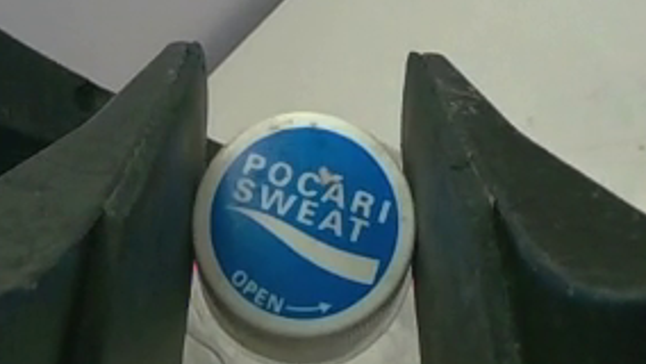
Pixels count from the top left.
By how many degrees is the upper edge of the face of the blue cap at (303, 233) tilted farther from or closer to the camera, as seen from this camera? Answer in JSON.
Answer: {"direction": "farther", "degrees": 12}
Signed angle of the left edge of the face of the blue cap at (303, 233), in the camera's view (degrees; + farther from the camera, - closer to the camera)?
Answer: 0
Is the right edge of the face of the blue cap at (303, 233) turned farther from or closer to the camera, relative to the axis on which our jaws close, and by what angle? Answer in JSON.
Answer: {"direction": "farther", "degrees": 1}
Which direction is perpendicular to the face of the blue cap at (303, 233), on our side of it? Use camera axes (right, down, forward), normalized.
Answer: (0.03, -0.26, -0.96)
